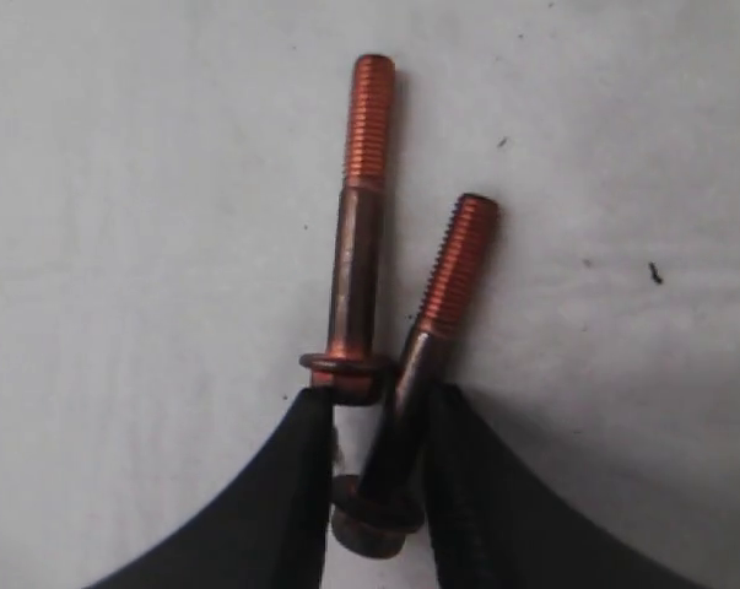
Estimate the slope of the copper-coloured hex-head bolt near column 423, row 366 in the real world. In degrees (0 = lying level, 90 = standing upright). 3°
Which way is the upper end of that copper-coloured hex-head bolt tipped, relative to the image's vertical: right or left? Right
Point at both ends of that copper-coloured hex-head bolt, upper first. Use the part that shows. column 482, row 196 and column 359, row 553
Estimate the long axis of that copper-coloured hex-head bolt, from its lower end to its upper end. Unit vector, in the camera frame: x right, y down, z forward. x=0.32, y=-0.94, z=-0.05
